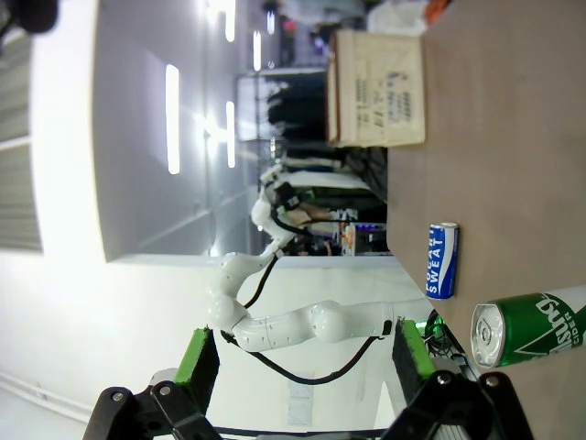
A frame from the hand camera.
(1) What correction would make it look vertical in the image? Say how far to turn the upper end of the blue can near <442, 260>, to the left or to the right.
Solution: Turn it to the left by 3 deg
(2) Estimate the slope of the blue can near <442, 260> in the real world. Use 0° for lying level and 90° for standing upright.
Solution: 1 deg
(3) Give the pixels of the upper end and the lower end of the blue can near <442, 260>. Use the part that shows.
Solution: <443, 222> and <439, 299>
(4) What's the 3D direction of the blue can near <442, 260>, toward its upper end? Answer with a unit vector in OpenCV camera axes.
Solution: x=-0.02, y=-1.00, z=-0.07
